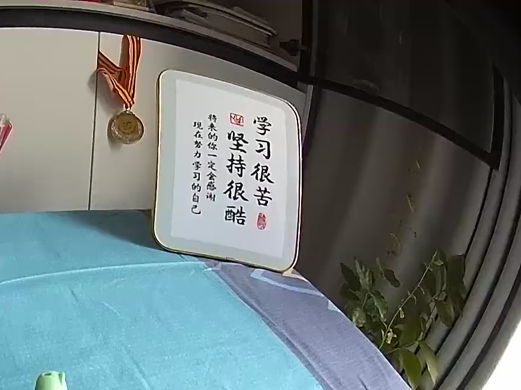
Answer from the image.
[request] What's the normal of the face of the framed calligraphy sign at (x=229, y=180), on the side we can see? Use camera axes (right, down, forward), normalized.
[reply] (0.47, -0.15, -0.87)
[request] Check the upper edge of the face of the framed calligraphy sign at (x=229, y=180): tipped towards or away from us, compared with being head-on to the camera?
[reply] Away
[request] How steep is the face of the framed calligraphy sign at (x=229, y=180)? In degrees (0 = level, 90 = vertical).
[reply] 65 degrees
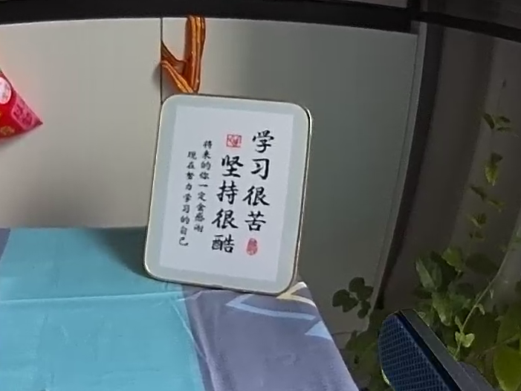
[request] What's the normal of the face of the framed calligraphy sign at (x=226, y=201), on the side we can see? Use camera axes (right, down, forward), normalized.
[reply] (-0.04, -0.02, -1.00)
